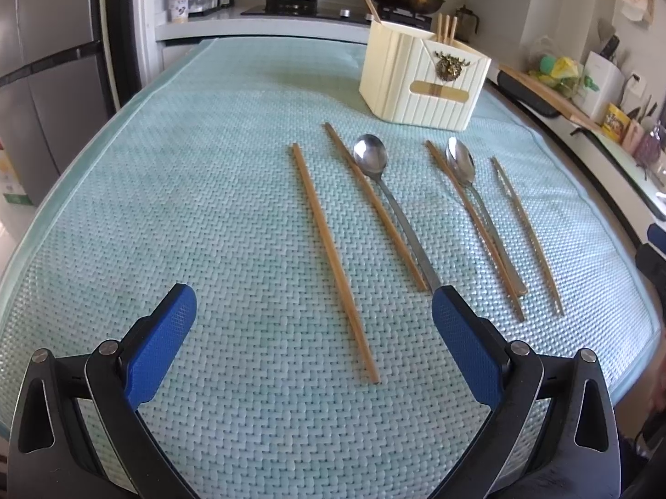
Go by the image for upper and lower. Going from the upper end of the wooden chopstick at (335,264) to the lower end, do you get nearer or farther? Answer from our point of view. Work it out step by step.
Ends: lower (375,383); upper (294,143)
Axis, upper to lower (right, down, forward): x=0.27, y=0.78, z=-0.56
Result: nearer
